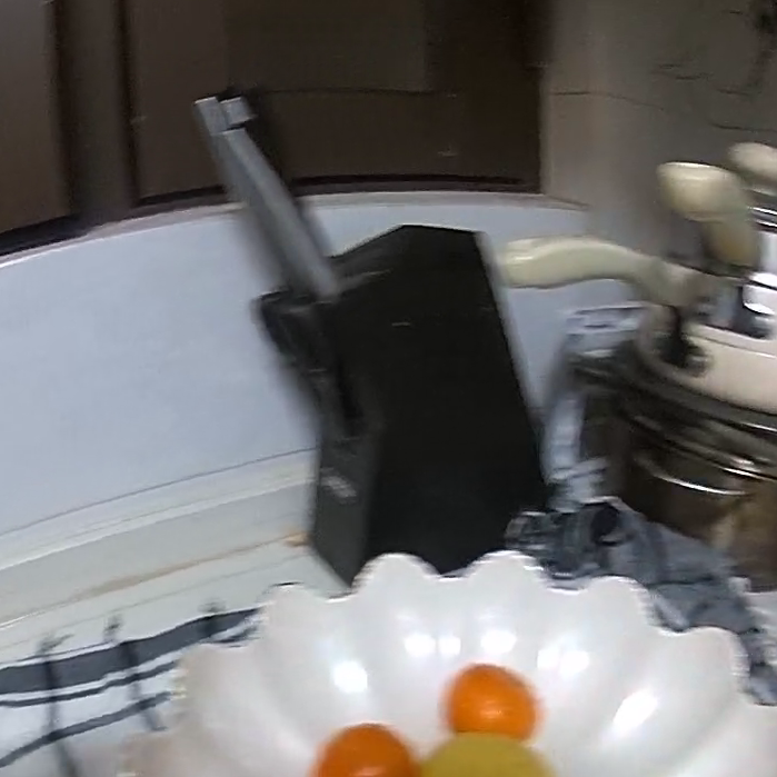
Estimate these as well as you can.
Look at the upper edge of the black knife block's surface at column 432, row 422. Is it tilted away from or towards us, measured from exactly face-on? towards
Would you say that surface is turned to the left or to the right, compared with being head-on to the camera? right
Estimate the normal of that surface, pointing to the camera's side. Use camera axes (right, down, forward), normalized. [0.46, 0.24, -0.85]
